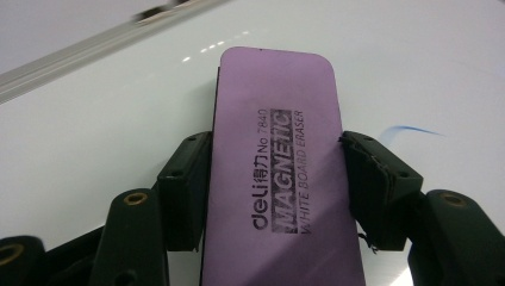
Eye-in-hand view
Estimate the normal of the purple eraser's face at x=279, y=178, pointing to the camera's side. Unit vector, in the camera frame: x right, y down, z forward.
(0.09, -0.39, -0.91)
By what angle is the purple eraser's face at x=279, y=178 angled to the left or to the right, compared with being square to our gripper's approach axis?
7 deg right
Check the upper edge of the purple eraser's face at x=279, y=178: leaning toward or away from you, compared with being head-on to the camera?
Away
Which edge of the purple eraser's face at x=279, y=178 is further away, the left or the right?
Right
